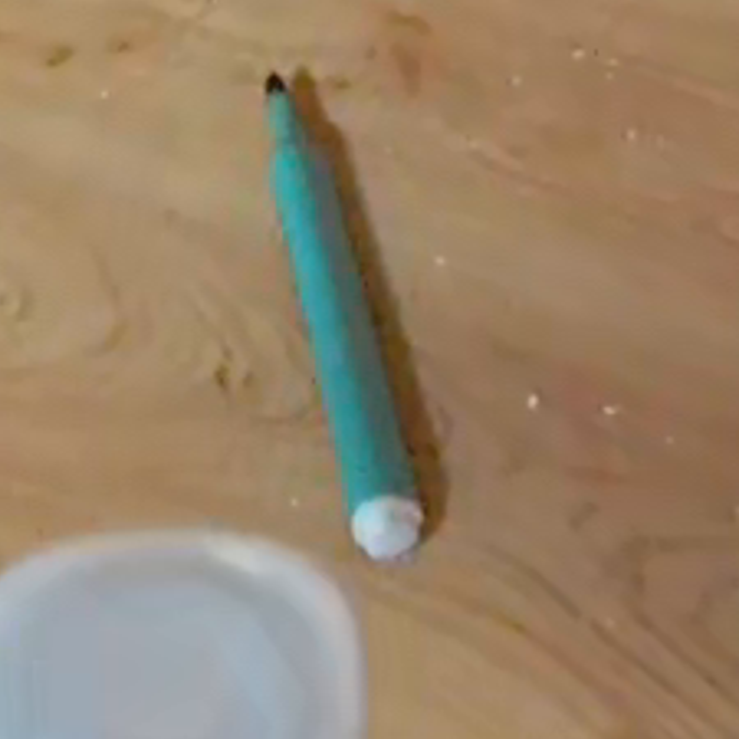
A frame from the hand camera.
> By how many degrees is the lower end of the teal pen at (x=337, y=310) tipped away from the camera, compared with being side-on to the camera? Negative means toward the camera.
-36
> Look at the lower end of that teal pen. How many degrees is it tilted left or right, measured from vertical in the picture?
14° right
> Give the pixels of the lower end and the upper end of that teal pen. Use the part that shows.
(x=396, y=558) and (x=279, y=73)
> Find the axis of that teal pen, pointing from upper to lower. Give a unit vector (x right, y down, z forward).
x=0.21, y=0.80, z=-0.56
